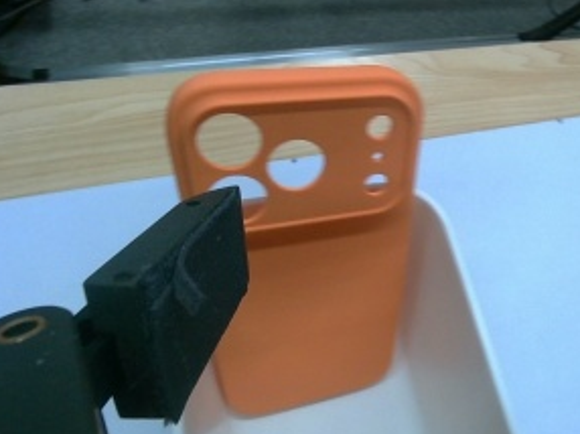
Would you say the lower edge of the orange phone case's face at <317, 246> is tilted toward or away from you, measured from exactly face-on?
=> Away from me.
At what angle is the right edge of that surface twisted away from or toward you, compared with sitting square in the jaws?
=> 14 degrees away from me.
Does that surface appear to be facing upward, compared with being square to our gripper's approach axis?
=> No.
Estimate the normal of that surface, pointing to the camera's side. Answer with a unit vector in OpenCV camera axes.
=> x=0.06, y=0.57, z=-0.82
